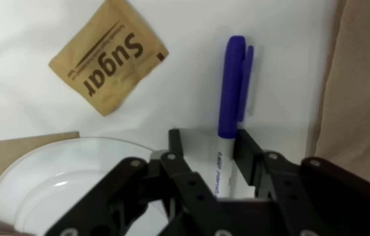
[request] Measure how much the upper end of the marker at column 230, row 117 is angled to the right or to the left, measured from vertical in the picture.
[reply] 8° right
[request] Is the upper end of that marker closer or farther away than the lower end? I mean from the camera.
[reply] Closer
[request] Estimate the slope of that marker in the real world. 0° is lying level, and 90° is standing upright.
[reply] 2°
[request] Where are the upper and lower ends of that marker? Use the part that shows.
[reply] column 242, row 35 and column 218, row 197
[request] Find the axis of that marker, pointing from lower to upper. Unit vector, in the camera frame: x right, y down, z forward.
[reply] (0.07, -0.93, -0.36)
